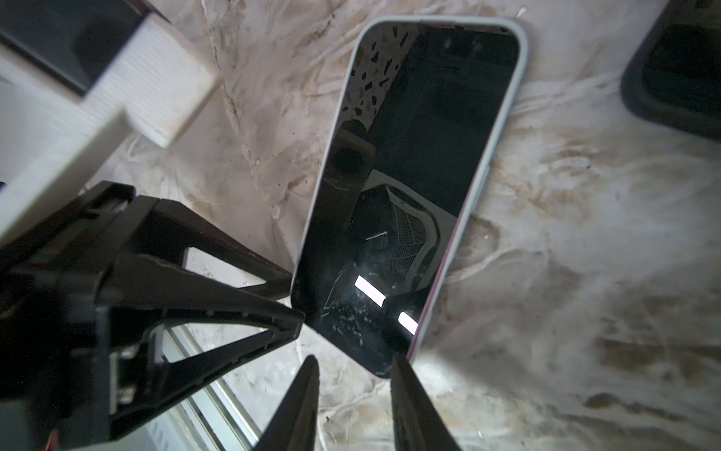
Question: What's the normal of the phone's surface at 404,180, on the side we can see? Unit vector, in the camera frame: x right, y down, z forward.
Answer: x=-0.43, y=0.04, z=-0.90

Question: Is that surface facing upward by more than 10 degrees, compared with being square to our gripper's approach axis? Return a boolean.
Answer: true

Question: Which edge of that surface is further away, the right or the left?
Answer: left

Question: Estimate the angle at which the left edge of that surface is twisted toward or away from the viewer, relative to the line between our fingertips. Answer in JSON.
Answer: {"direction": "away", "degrees": 27}

